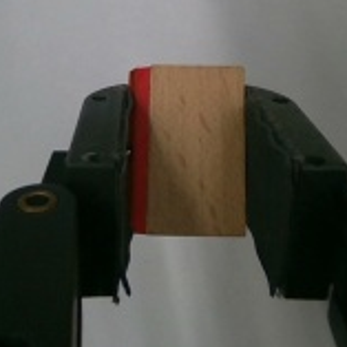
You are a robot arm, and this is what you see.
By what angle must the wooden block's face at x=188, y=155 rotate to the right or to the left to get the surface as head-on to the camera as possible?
Turn it 4 deg to the left

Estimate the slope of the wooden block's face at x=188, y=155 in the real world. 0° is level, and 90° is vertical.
4 deg

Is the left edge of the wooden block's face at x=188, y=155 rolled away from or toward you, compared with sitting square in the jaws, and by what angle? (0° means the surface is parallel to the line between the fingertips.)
2 deg away from me

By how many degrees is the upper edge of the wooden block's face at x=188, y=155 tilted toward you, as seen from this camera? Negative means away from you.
-6

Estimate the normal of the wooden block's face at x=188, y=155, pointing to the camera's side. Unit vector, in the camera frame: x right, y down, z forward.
[0.04, -0.07, -1.00]

